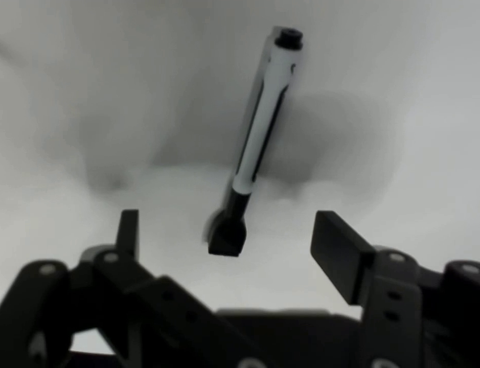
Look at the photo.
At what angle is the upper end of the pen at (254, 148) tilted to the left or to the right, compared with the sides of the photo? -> 18 deg to the right.
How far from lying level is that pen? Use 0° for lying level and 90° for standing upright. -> 1 deg.
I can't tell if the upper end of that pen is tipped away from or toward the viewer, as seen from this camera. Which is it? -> Toward the viewer.
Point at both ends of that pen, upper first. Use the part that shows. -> (294, 29) and (218, 256)
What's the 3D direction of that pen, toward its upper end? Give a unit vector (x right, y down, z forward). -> (0.25, -0.77, -0.58)
